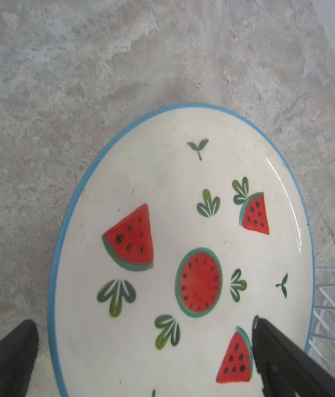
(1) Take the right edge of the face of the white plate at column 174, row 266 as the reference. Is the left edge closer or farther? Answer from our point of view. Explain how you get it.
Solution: Normal (right, down, forward): [0.56, -0.08, -0.83]
Result: closer
